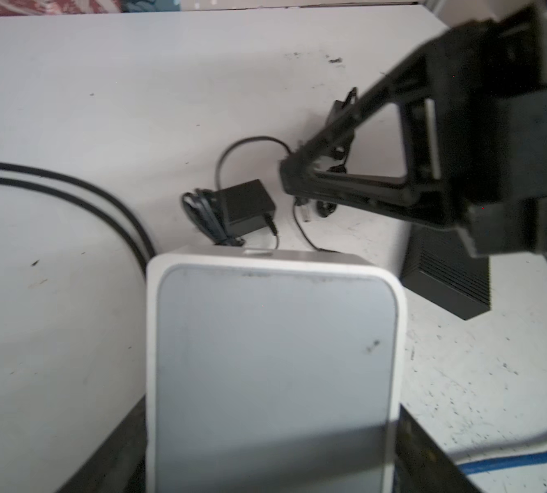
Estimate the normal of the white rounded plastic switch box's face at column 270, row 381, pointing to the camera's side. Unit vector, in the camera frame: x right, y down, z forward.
[0.01, 0.05, -1.00]
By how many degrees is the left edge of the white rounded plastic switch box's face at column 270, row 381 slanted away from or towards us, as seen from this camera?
0°
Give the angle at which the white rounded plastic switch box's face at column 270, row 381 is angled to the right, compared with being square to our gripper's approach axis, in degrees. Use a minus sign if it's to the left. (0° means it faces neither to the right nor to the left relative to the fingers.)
-2
